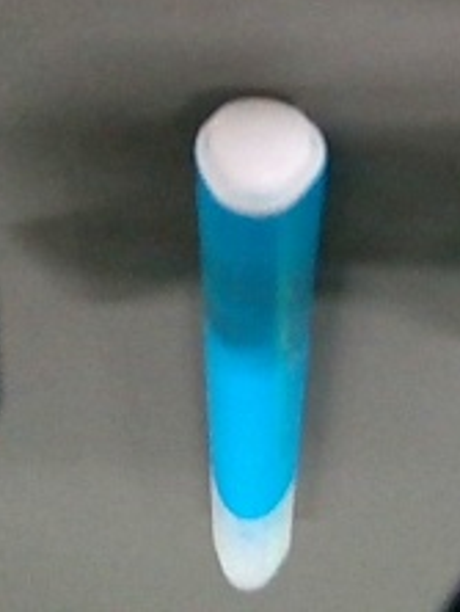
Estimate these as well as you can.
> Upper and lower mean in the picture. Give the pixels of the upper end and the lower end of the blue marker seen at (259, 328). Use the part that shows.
(264, 100) and (253, 588)
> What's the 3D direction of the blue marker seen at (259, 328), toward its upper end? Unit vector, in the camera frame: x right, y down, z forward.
x=-0.01, y=-0.51, z=-0.86
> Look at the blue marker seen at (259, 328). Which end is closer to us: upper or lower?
upper
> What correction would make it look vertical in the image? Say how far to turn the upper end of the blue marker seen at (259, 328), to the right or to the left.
turn it left by 1°
